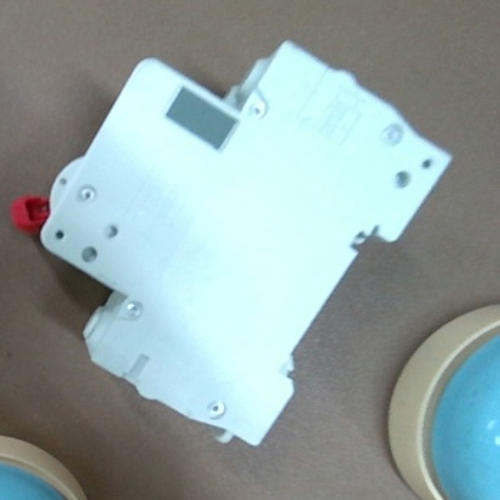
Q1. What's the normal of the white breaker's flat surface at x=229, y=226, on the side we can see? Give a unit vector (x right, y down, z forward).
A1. [0.31, -0.02, -0.95]

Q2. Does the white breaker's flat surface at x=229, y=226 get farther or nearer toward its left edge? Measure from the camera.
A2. Nearer.

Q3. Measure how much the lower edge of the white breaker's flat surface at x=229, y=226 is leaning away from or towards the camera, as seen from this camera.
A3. Towards the camera by 4 degrees.

